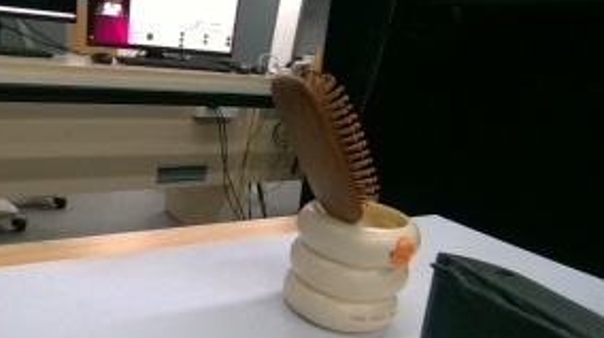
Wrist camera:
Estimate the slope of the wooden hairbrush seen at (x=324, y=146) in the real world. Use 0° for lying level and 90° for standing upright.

55 degrees

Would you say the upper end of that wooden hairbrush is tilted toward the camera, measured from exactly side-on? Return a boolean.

true

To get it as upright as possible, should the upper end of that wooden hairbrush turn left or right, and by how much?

turn it 33 degrees right

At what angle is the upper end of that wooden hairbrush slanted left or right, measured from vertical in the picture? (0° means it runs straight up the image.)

23 degrees left

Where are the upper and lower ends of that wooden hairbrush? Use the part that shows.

(x=291, y=69) and (x=356, y=222)

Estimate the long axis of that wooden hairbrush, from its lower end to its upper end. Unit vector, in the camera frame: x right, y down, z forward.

x=-0.39, y=-0.86, z=-0.33

